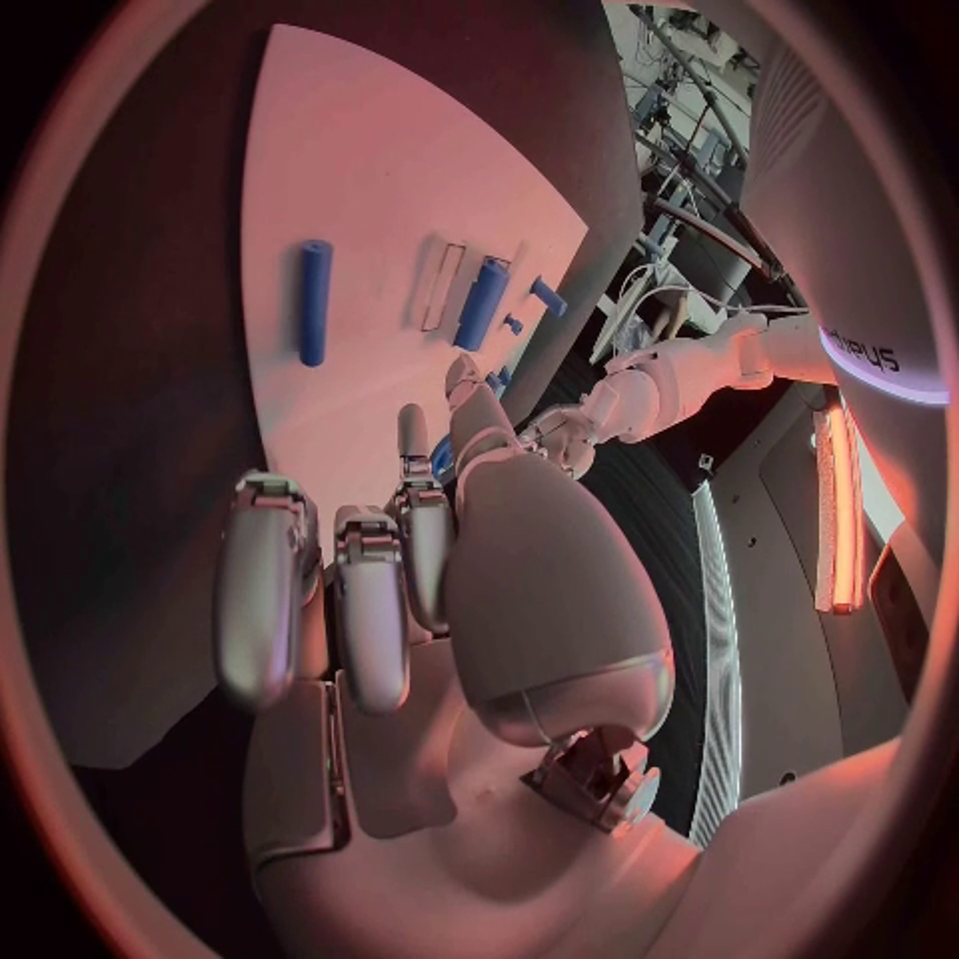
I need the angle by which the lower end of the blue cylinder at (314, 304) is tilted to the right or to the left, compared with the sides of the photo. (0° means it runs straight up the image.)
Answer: 4° left
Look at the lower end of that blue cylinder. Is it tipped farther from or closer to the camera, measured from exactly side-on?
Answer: farther
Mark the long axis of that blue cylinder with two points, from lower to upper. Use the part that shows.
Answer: (311, 366) and (319, 241)
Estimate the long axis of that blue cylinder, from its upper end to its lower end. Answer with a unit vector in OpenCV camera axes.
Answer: [-0.41, 0.59, 0.69]
